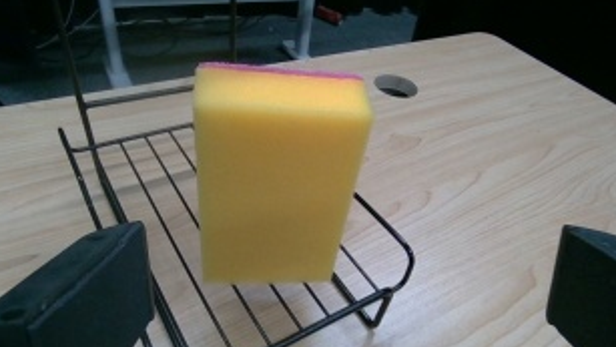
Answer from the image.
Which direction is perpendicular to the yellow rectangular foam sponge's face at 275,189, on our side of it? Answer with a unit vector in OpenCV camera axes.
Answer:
x=0.14, y=0.62, z=-0.77
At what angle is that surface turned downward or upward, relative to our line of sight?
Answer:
41° downward
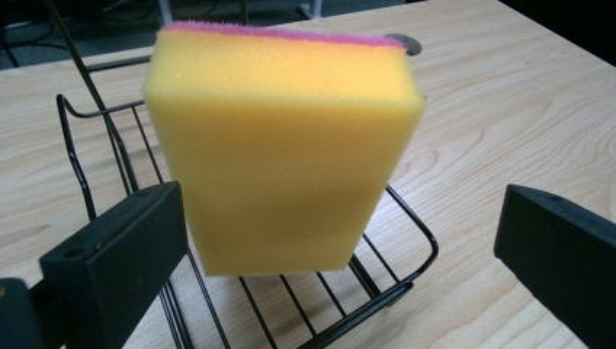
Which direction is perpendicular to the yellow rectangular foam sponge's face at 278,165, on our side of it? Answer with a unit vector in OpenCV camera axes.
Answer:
x=0.10, y=0.77, z=-0.64
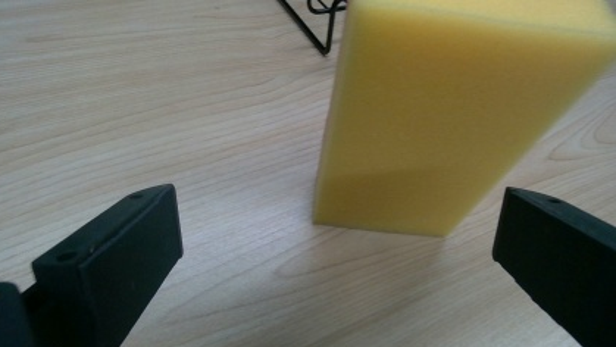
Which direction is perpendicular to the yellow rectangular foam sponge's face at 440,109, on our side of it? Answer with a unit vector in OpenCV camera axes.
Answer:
x=-0.09, y=0.78, z=-0.62
